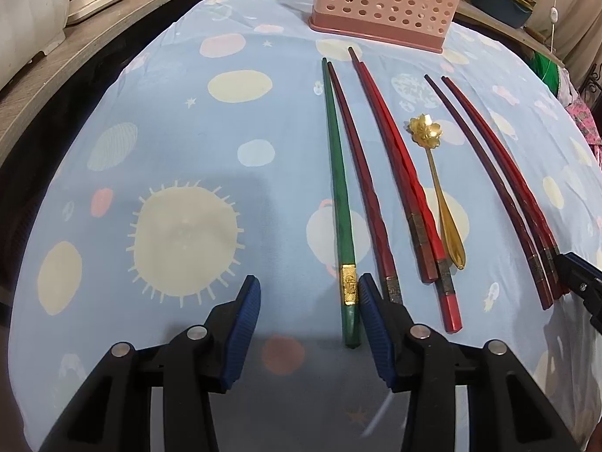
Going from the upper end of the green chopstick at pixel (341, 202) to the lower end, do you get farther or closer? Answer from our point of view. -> closer
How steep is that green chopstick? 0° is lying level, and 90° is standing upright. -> 0°
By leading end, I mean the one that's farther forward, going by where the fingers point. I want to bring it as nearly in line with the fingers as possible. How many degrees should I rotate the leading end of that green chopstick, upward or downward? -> turn it downward by 44°
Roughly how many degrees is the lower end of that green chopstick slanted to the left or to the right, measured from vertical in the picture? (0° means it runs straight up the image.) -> to the right by 6°
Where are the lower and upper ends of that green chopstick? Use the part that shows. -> (352, 348) and (323, 57)
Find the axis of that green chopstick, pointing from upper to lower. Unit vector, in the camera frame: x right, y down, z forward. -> x=0.01, y=0.89, z=-0.45
